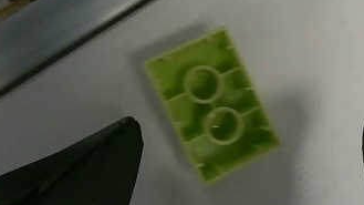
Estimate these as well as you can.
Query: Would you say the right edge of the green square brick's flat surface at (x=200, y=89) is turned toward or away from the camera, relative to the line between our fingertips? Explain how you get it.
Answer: Normal (right, down, forward): x=0.06, y=0.02, z=-1.00
Line between the fingertips: x=0.98, y=0.01, z=-0.20
Result: away
